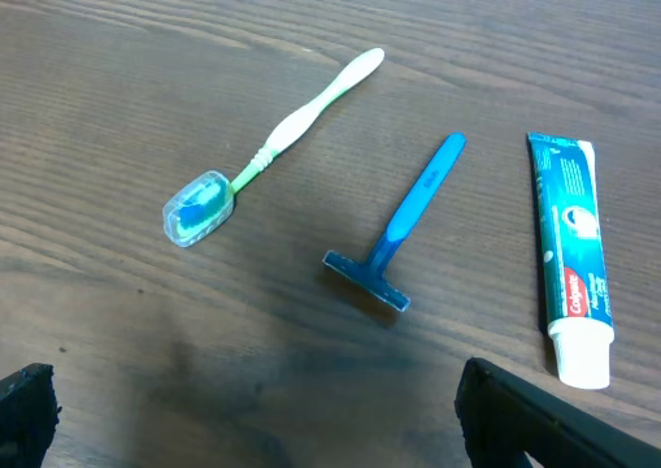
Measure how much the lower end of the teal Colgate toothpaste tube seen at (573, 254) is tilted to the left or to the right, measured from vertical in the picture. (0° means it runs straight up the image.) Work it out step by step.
Ends: lower (586, 388); upper (560, 127)
Result: to the right by 6 degrees
